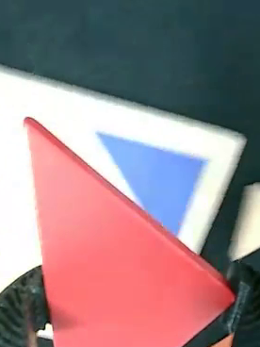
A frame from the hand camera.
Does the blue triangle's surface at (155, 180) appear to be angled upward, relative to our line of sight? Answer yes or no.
no
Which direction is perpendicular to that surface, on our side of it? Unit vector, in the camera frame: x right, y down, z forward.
[-0.05, 0.36, -0.93]
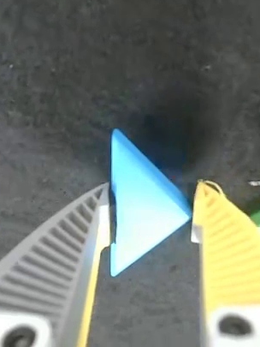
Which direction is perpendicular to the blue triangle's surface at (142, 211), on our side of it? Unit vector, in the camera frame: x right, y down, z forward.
[-0.13, 0.44, -0.89]
